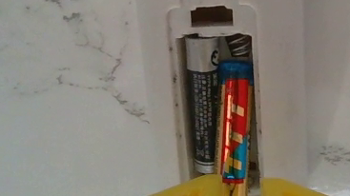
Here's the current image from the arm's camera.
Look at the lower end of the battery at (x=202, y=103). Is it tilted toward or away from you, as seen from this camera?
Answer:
away
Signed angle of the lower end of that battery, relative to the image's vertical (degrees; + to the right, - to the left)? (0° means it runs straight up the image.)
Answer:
2
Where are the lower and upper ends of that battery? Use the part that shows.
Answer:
(x=205, y=174) and (x=200, y=35)
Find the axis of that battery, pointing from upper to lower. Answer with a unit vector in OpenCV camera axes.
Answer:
x=0.05, y=0.94, z=0.33
